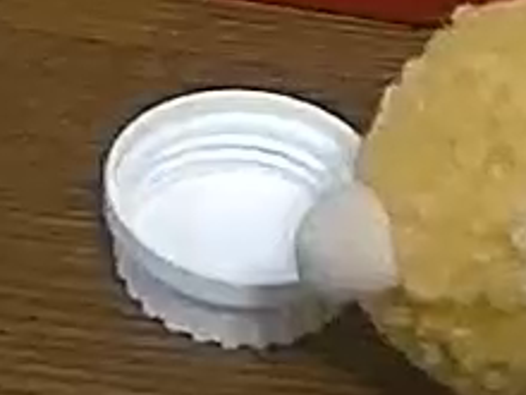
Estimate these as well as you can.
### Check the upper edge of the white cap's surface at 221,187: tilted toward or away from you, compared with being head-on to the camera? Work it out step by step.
Normal (right, down, forward): x=0.09, y=-0.70, z=-0.71
Result: Away

